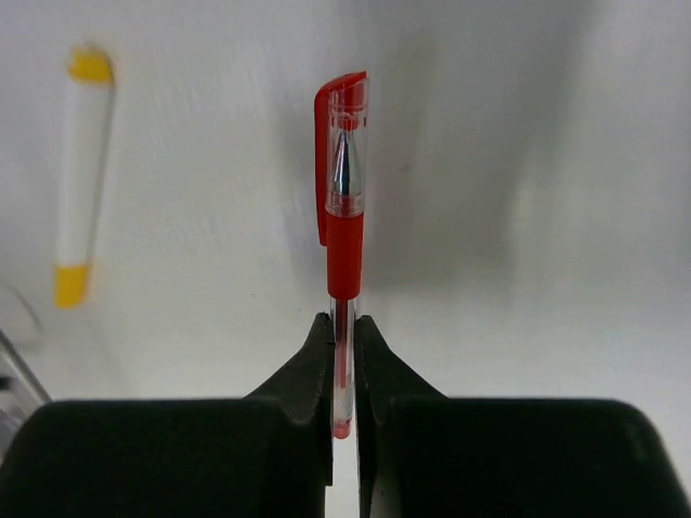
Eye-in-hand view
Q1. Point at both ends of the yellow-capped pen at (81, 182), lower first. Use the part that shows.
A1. (69, 308) and (93, 48)

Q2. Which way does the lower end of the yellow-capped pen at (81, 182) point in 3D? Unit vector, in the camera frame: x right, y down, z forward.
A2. x=-0.42, y=0.71, z=0.56

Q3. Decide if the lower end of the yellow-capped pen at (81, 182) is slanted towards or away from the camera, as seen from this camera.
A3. away

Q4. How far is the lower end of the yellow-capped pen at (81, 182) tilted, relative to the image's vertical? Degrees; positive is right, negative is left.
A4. -5

